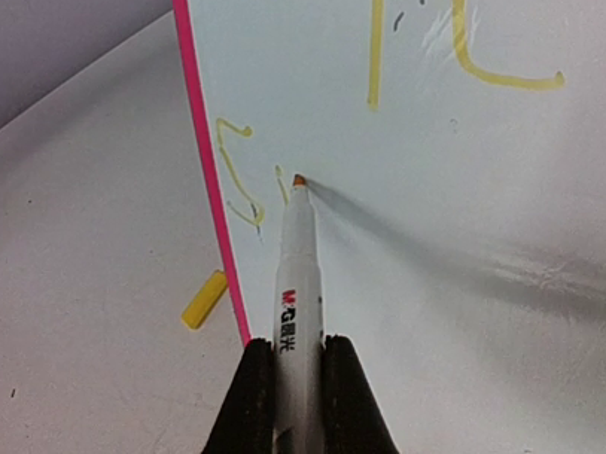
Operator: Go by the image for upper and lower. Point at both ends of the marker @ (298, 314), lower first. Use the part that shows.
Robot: (297, 453) and (298, 176)
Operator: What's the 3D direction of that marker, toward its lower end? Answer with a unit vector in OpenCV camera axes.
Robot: (0.00, 0.63, -0.78)
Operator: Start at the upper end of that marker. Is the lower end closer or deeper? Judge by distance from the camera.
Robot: closer
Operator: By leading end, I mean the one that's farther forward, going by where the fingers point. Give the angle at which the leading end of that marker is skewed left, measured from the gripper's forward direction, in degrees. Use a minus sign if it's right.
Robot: 0
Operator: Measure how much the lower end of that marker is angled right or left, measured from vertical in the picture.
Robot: 0°
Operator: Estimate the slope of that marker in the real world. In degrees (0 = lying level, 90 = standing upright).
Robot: 17°
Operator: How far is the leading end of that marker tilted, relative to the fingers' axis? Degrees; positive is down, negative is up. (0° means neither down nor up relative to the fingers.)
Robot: 2
